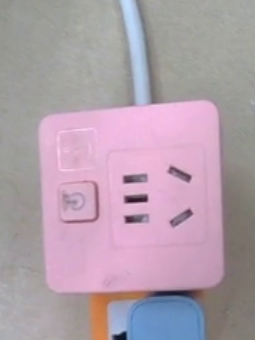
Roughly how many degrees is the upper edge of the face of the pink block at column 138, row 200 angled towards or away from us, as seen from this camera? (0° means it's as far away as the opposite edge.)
away from us by 7 deg
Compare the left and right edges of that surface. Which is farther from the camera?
the left edge
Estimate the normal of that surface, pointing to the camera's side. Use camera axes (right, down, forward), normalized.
x=-0.17, y=-0.16, z=-0.97
